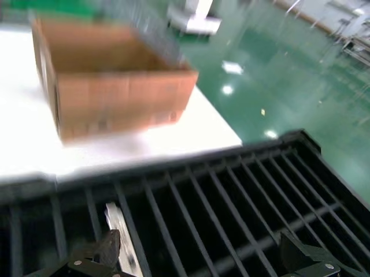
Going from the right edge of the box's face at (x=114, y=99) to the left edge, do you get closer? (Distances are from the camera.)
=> yep
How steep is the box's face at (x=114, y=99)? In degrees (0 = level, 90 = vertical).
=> 89°
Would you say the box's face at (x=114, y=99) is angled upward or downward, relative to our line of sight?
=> downward
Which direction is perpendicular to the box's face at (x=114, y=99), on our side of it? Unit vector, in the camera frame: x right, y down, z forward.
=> (0.49, 0.71, -0.50)
